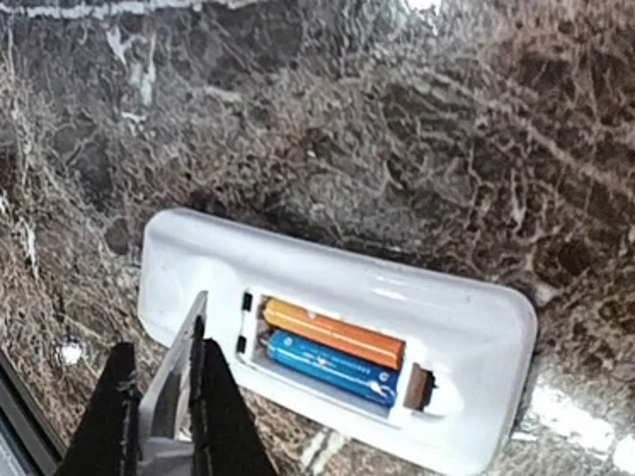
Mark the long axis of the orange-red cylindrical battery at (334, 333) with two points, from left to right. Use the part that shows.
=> (265, 307) and (405, 357)
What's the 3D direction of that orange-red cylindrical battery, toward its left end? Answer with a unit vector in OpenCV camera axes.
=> [-0.82, -0.22, 0.52]
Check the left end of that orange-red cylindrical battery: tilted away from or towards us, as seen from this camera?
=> Away.
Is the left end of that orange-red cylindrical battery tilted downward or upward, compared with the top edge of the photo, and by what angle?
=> 20 degrees up.
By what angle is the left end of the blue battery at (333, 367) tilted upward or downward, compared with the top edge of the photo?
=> 21 degrees up.
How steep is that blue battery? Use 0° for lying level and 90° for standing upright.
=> 1 degree.
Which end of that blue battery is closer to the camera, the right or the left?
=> Right.
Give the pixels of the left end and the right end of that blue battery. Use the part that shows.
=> (269, 341) and (399, 392)
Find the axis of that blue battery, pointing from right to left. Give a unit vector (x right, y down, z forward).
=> [-0.81, -0.21, 0.55]
